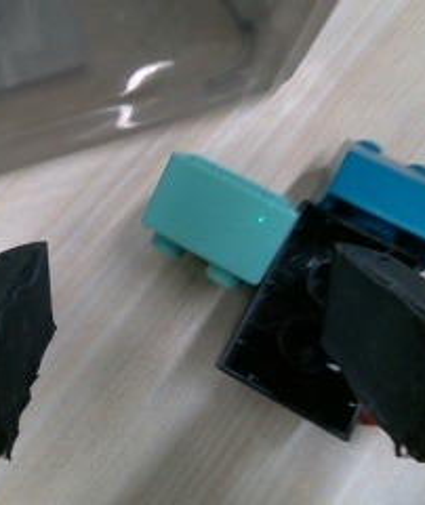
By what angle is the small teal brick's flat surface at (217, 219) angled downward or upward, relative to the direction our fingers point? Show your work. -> Normal (right, down, forward): [-0.10, 0.14, -0.99]
Fingers: [-0.13, -0.30, 0.94]
Result: 9° up
